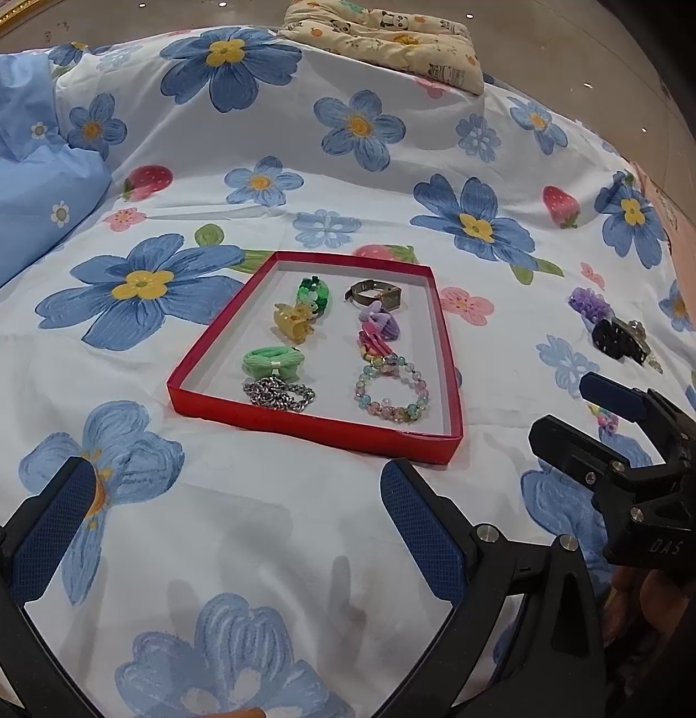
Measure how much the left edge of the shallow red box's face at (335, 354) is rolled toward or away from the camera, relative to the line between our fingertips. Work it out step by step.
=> Normal (right, down, forward): [0.11, -0.78, -0.61]
Line between the fingertips: [0.94, 0.01, 0.33]
Result: 6° away
